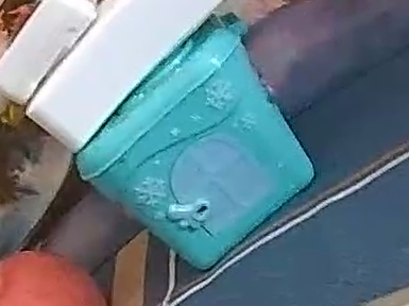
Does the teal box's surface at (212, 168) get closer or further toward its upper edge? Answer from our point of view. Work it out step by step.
Normal (right, down, forward): (0.19, 0.40, -0.90)
Result: Closer
